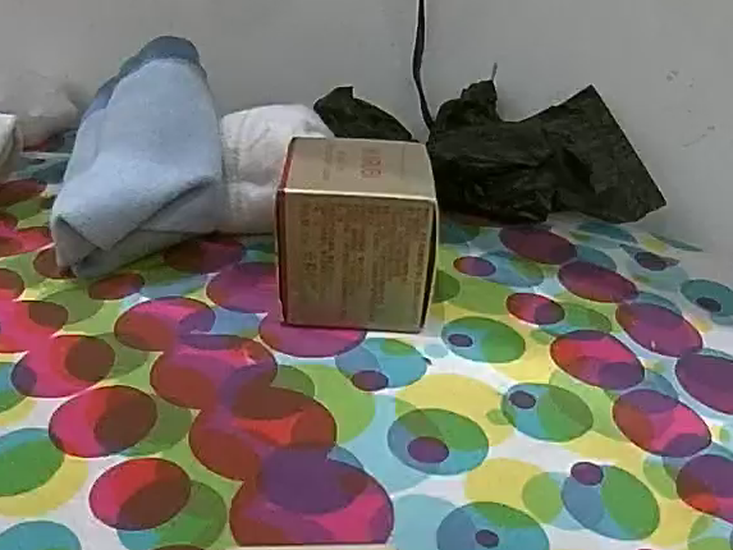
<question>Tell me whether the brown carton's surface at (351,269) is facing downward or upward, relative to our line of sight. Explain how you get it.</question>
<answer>Normal (right, down, forward): [0.12, 0.48, -0.87]
Result: Downward.</answer>
